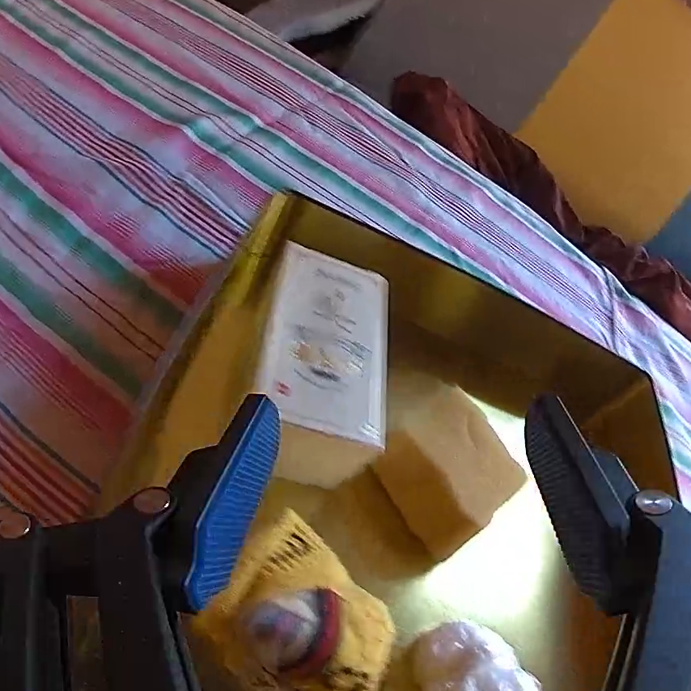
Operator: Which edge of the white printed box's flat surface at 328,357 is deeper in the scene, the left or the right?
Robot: Right.
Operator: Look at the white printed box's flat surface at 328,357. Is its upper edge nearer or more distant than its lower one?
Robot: More distant.
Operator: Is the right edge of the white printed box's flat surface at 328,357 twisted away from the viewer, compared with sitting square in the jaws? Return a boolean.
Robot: True
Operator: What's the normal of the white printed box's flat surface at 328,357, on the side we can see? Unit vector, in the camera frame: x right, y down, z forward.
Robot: x=0.38, y=-0.56, z=-0.74
